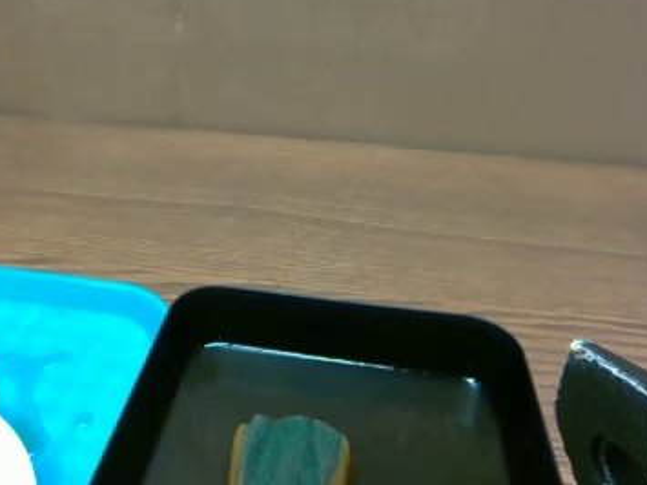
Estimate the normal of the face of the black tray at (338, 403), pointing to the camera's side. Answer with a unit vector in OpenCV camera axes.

x=0.08, y=-0.83, z=-0.56

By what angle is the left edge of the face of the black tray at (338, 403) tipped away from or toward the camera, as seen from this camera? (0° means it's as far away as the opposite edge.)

7° toward

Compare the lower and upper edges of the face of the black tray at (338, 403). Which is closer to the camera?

Lower

